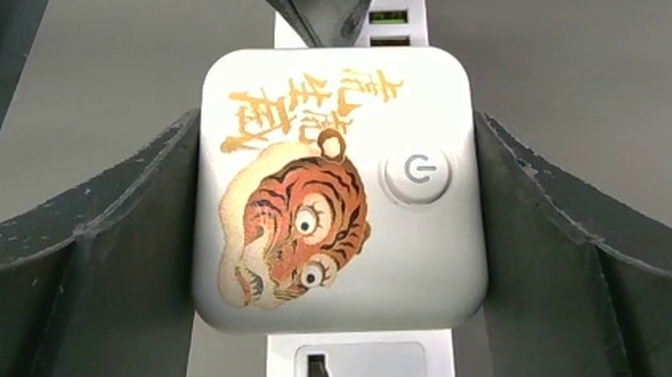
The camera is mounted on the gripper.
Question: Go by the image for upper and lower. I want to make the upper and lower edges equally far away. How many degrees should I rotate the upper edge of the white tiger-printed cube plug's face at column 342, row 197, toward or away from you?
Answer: Turn it 8 degrees toward me

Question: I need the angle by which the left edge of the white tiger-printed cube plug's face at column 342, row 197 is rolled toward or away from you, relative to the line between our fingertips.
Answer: 3 degrees toward

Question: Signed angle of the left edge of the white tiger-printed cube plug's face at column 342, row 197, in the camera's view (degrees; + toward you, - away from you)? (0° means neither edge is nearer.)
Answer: 2

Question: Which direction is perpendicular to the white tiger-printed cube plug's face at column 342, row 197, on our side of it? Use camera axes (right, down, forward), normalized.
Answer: [0.03, -0.16, -0.99]

